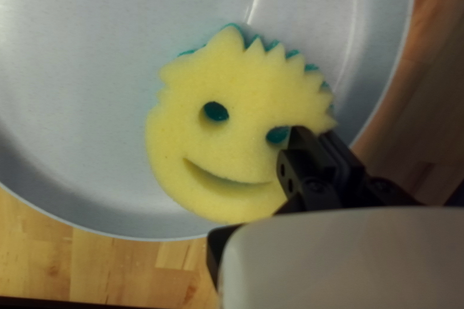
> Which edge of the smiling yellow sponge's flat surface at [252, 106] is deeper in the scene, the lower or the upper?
the lower edge
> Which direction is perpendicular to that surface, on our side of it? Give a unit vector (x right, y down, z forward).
x=-0.02, y=0.32, z=-0.95
